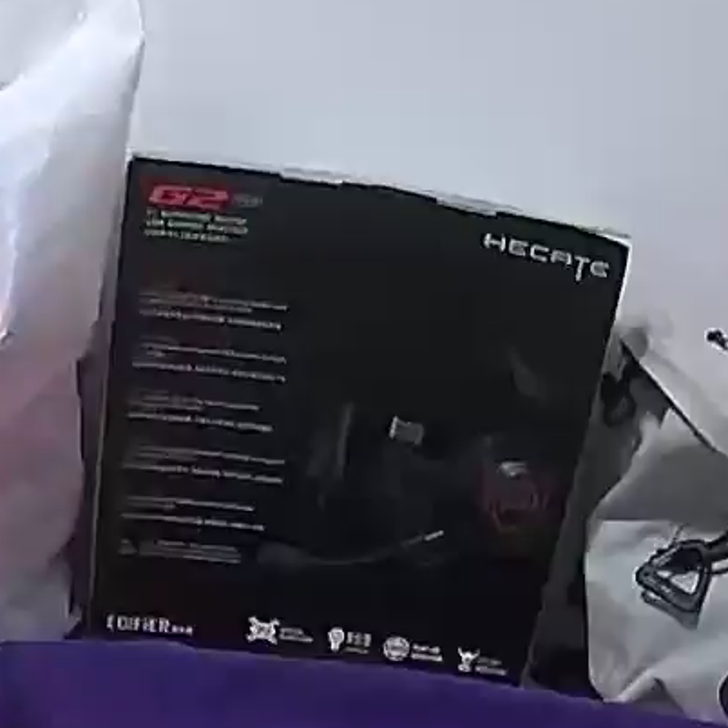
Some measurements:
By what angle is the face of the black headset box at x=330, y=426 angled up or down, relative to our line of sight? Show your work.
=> Normal (right, down, forward): x=0.12, y=0.16, z=-0.98
Result: down by 12 degrees
